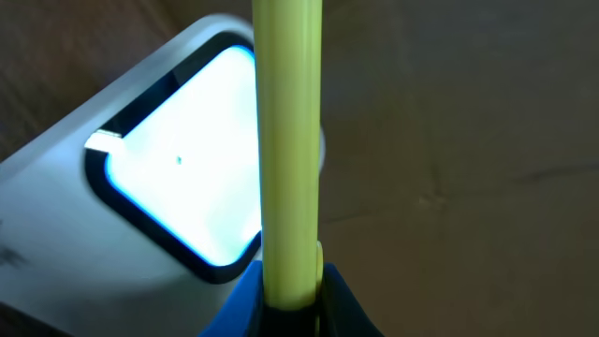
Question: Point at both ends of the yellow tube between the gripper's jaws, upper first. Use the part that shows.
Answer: (287, 0) and (292, 309)

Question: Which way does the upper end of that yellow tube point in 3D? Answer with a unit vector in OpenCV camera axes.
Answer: (-0.01, -0.96, -0.27)

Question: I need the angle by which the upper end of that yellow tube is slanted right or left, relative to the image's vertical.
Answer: left by 1°

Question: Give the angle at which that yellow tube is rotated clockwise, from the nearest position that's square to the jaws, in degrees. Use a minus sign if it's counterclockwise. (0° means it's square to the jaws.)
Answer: -1

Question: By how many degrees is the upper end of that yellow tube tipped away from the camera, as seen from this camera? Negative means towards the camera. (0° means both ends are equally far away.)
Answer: -17

